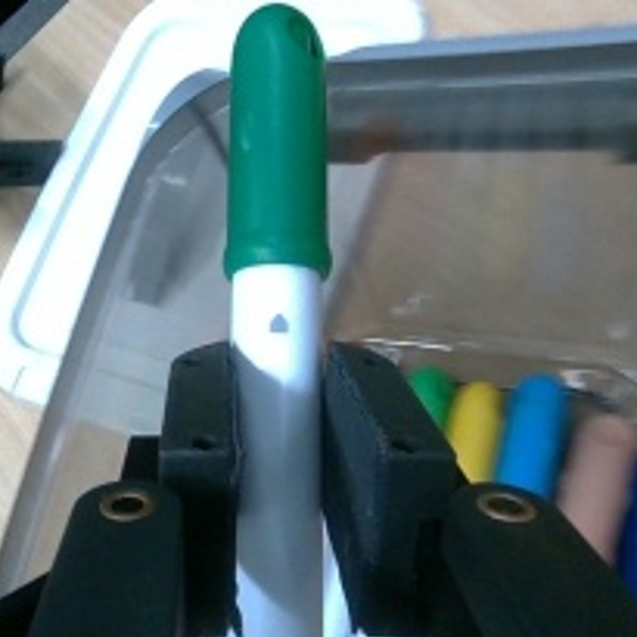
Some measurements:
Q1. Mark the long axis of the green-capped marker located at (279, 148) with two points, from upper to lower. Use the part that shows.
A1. (283, 7) and (275, 275)

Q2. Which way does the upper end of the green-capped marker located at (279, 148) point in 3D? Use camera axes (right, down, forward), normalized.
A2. x=0.01, y=-0.97, z=0.23

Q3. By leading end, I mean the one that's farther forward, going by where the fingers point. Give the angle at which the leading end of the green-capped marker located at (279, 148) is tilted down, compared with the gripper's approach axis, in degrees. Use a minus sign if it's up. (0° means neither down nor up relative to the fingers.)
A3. -63

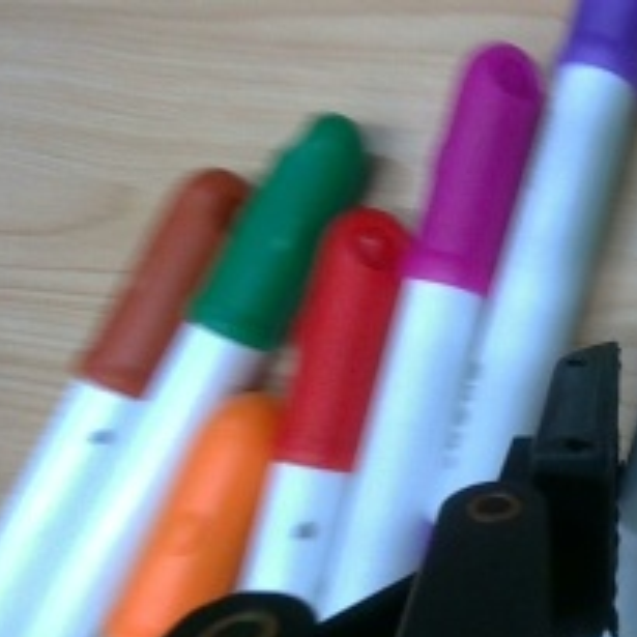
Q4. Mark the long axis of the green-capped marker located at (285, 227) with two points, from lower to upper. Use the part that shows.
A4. (217, 334) and (352, 122)

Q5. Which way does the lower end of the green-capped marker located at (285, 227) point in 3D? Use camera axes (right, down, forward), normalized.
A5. x=-0.50, y=0.87, z=0.00

